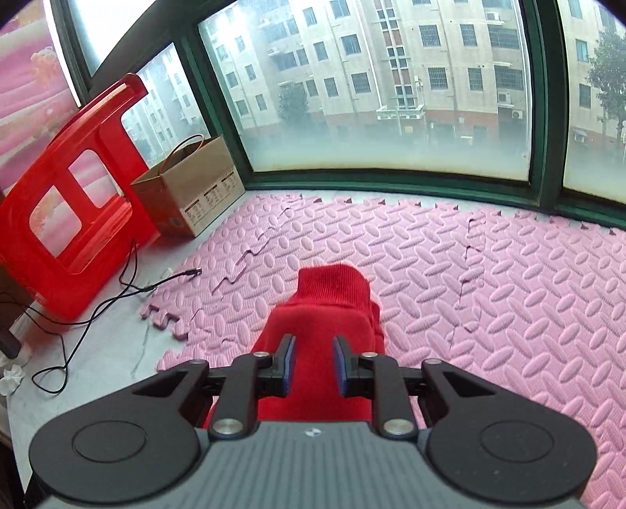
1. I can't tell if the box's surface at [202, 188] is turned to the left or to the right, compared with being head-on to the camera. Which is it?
Right.
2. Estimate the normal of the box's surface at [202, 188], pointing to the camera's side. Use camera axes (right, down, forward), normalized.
[0.85, 0.11, -0.52]
